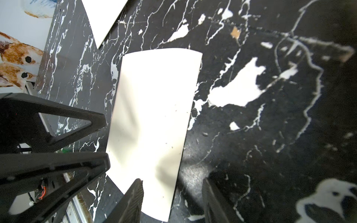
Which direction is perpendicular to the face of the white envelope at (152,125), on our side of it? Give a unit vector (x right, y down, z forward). x=-0.46, y=-0.09, z=-0.88
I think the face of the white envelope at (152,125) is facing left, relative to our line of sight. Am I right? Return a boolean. true
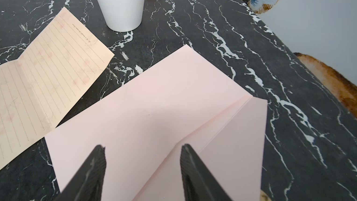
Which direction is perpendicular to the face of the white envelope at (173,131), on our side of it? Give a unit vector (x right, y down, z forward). x=0.15, y=-0.50, z=-0.85
